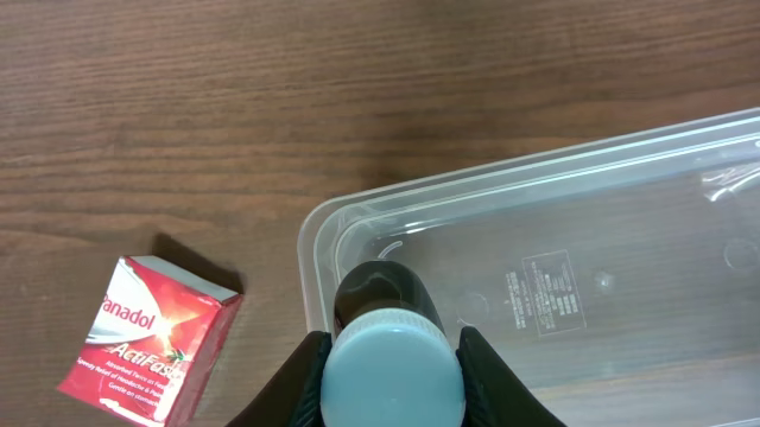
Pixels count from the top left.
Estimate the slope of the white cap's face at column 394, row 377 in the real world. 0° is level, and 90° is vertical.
5°
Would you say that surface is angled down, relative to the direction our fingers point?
No
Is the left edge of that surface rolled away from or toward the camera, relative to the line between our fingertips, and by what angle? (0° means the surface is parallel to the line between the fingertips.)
1° away
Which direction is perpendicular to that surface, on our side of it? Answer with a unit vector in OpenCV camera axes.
(-0.03, -0.07, -1.00)
